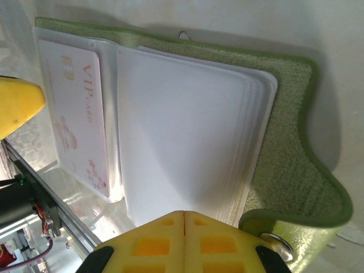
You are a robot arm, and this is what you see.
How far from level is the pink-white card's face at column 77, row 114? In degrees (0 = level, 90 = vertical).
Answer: 5 degrees.
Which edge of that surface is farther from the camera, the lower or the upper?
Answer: The lower edge.
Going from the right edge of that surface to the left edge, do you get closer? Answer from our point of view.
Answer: No.
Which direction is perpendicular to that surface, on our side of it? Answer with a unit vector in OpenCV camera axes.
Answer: (-0.60, 0.32, -0.73)
